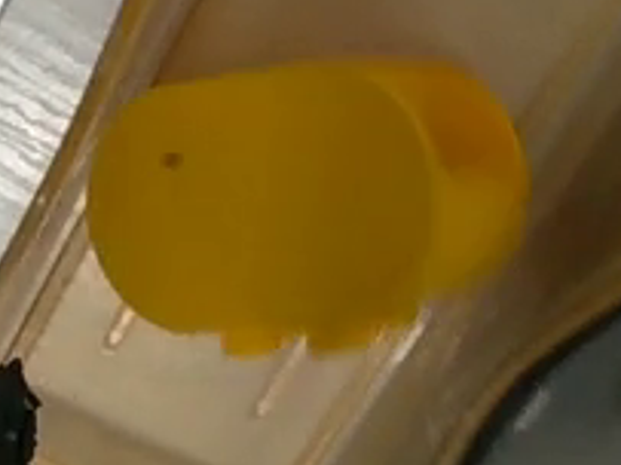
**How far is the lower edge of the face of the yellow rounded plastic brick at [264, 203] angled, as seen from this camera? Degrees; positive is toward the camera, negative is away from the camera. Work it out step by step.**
Normal (right, down, forward): [-0.12, 0.14, -0.98]
Result: -7

